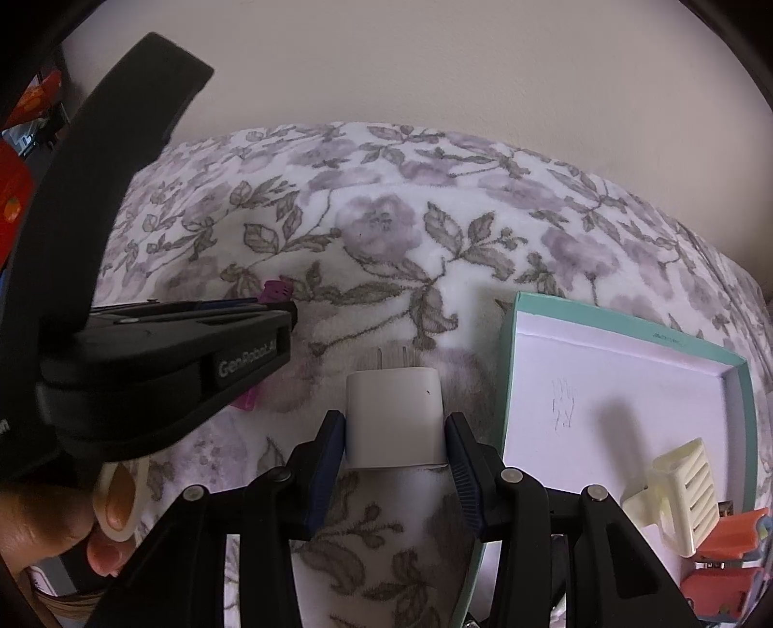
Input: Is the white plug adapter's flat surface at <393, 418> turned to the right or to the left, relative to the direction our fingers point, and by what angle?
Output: 2 deg left
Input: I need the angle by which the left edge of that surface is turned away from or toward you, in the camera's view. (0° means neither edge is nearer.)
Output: 1 deg away
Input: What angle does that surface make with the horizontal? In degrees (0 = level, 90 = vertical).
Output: 3 deg
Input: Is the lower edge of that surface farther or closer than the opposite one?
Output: closer
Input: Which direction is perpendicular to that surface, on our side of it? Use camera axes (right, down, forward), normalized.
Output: (-0.04, -0.50, -0.87)
